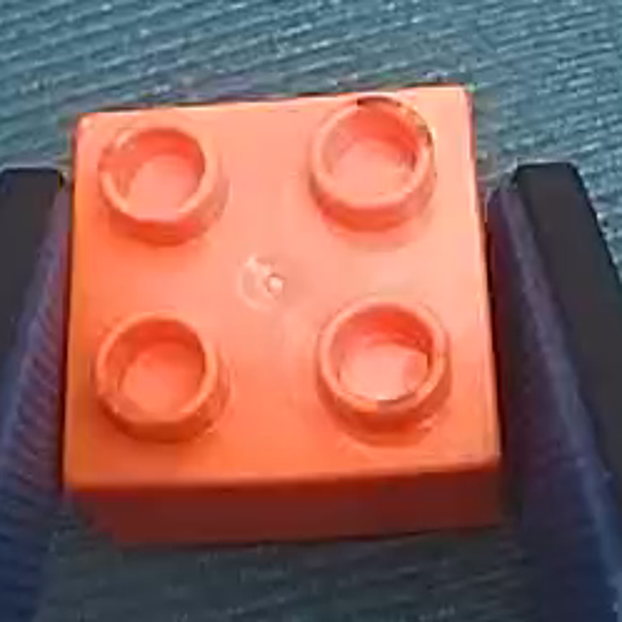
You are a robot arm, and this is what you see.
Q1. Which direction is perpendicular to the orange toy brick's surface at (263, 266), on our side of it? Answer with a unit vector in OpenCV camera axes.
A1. [-0.12, -0.28, -0.95]

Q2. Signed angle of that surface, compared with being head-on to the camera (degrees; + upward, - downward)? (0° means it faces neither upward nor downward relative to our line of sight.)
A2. 18

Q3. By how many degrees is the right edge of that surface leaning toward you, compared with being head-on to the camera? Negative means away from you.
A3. 9

